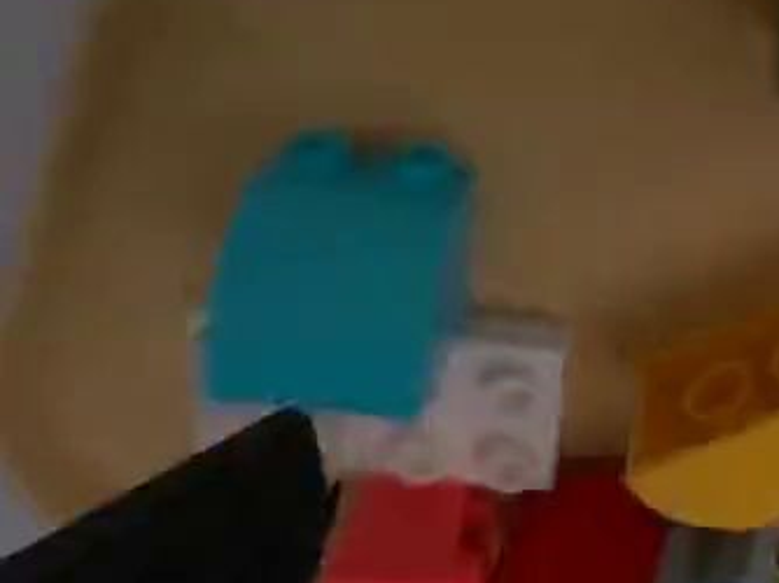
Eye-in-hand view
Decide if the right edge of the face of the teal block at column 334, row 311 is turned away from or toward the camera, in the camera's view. toward the camera
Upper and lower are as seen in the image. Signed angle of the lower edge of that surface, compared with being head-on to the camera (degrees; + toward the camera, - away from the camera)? -6
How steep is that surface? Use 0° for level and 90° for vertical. 26 degrees
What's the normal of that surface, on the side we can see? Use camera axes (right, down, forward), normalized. [-0.23, 0.08, -0.97]
